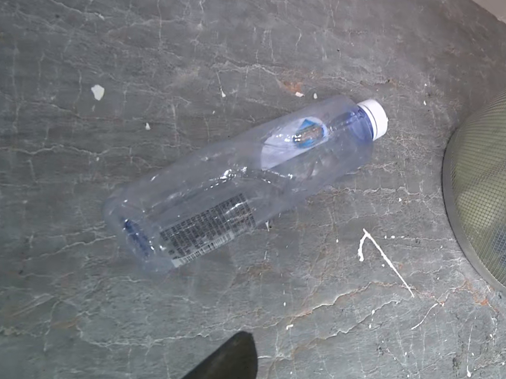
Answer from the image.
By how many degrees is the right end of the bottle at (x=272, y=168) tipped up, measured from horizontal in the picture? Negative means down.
27

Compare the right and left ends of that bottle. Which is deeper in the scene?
The right end.

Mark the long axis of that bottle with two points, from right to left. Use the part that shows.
(x=383, y=110) and (x=122, y=245)

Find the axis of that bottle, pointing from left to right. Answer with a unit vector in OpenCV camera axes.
[0.86, -0.48, 0.19]

